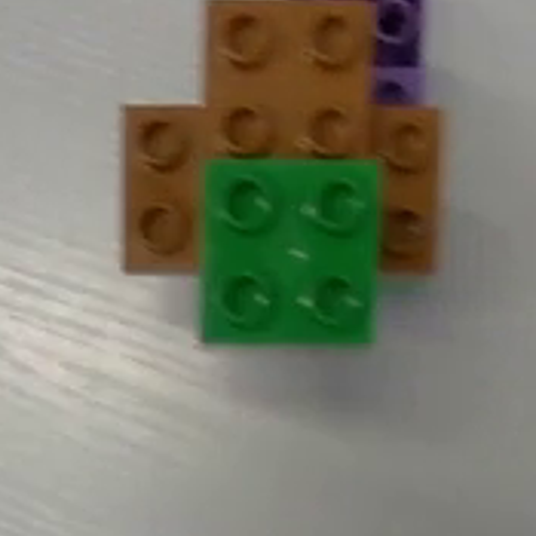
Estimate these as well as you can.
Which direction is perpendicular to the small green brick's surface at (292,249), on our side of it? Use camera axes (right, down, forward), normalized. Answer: [0.07, -0.14, -0.99]
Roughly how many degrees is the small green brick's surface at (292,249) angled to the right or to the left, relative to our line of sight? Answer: 5° right
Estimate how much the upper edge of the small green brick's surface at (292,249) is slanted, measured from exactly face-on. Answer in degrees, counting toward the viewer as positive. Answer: -9
